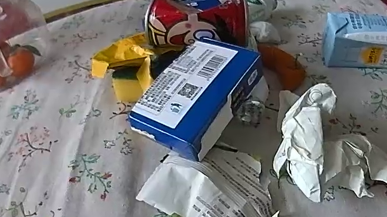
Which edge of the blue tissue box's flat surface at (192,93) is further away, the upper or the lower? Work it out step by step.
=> Normal (right, down, forward): (-0.20, -0.63, -0.75)
Result: Upper
